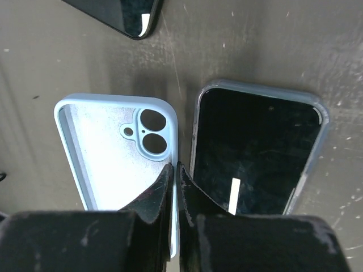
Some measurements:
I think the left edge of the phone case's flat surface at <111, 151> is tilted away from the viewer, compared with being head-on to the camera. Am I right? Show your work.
Normal (right, down, forward): [-0.14, 0.52, -0.84]
Result: yes
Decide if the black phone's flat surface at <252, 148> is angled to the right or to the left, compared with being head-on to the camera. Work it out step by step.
Normal (right, down, forward): [-0.38, 0.45, -0.80]
Result: left
